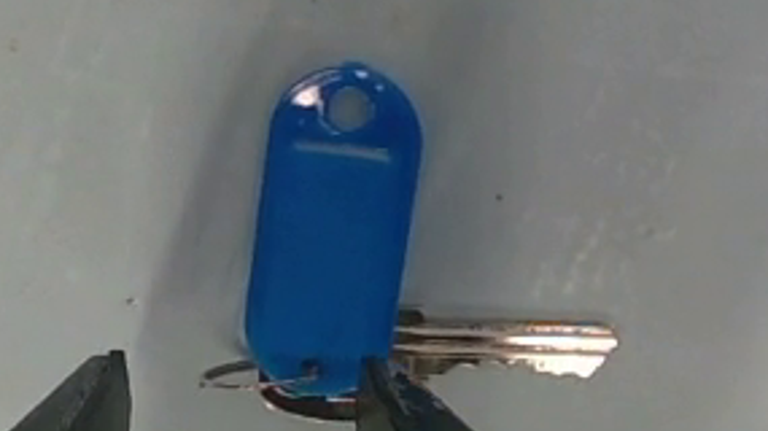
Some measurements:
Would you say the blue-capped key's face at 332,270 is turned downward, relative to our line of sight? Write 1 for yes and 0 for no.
1
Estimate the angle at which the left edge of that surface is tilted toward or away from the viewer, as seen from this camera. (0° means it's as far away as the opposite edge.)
3 deg away
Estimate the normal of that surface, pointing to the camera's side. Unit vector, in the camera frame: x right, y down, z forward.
(0.00, 0.18, -0.98)
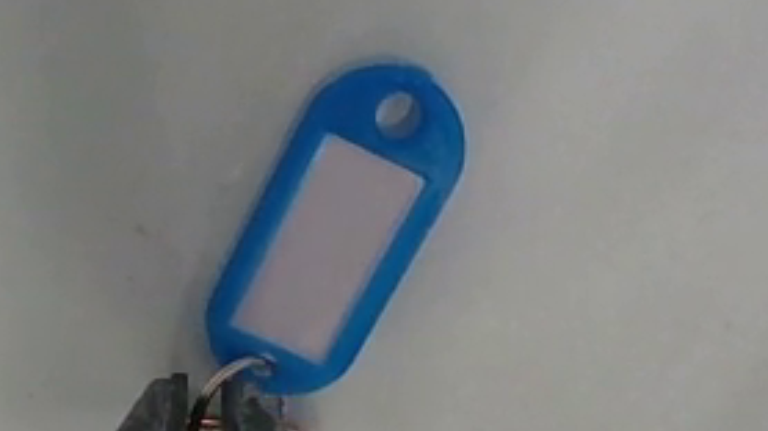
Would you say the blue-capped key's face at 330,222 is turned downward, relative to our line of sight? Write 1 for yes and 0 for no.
1
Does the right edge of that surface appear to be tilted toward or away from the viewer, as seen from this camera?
away
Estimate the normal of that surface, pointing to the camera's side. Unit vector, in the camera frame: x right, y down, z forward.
(0.23, 0.33, -0.91)
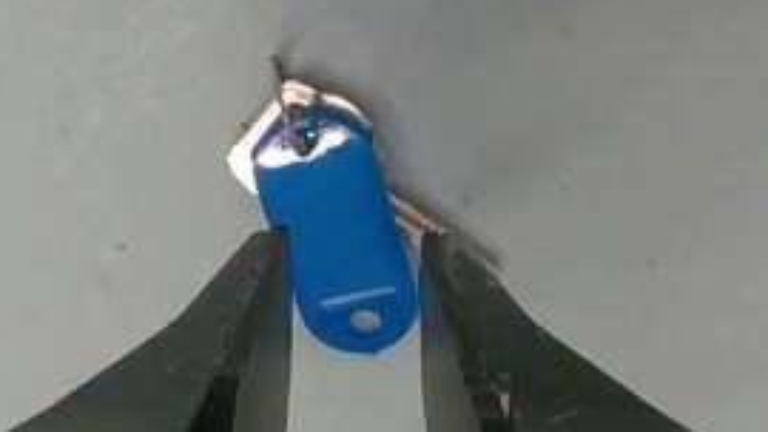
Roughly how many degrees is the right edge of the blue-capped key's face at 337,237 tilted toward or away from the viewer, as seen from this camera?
2 deg toward
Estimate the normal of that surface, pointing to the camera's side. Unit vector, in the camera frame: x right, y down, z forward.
(0.00, 0.38, -0.93)
